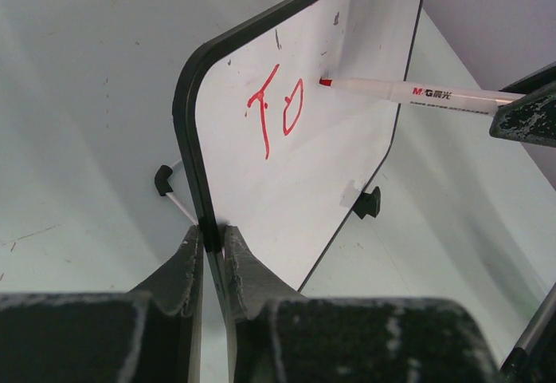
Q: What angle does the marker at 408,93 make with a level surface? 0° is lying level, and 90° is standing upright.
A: 38°
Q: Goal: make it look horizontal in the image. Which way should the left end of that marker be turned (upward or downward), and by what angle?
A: turn it downward by 8°
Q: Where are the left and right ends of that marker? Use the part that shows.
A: 319,80 and 518,108
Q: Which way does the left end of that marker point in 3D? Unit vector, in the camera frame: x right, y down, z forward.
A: x=-0.90, y=-0.29, z=0.32
